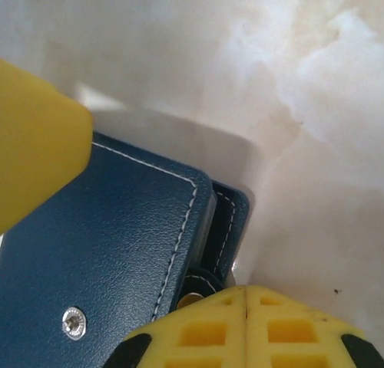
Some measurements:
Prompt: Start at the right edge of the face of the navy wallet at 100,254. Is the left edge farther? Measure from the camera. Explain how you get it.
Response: Normal (right, down, forward): x=-0.45, y=0.05, z=-0.89
Result: Yes.

